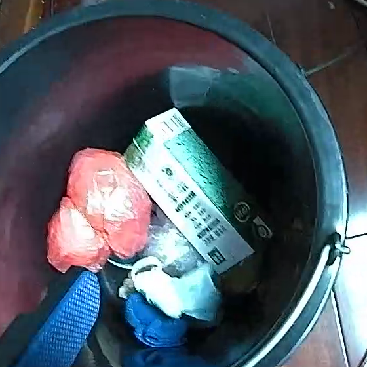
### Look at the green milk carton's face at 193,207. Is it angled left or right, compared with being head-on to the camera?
left

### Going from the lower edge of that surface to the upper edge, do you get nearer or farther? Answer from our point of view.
nearer

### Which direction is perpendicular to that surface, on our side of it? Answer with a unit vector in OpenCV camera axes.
(-0.60, 0.42, -0.68)

